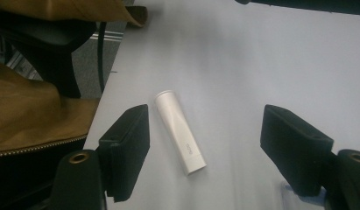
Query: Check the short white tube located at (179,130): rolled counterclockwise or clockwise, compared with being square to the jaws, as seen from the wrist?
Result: CCW
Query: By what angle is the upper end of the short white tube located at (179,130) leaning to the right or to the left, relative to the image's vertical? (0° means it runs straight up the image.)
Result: 25 deg left
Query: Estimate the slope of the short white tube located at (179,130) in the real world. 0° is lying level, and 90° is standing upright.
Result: 2 deg
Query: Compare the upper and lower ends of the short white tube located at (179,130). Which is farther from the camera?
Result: upper
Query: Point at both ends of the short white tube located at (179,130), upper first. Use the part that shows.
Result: (161,92) and (198,170)
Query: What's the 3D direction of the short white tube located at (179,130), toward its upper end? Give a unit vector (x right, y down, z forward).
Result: x=-0.41, y=-0.82, z=0.41
